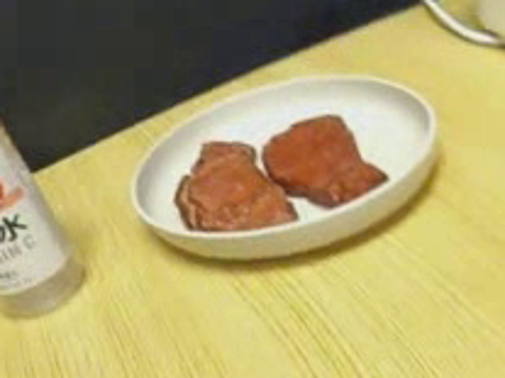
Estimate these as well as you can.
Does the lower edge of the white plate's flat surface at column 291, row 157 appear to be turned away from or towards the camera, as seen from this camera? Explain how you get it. Normal (right, down, forward): (-0.29, -0.83, -0.48)
Result: towards
